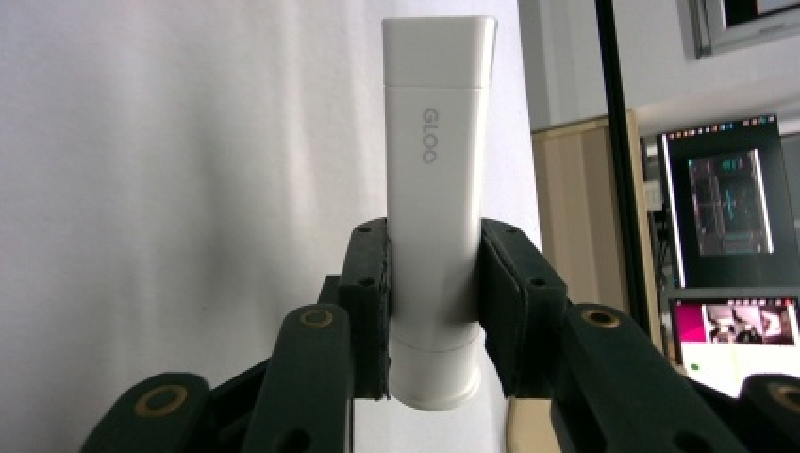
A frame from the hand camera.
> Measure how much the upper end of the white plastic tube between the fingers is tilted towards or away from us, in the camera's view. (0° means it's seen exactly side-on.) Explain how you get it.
Ends: upper (438,17); lower (429,409)
Axis, lower to upper (right, down, forward): (-0.01, -0.95, -0.32)
Result: 21 deg towards
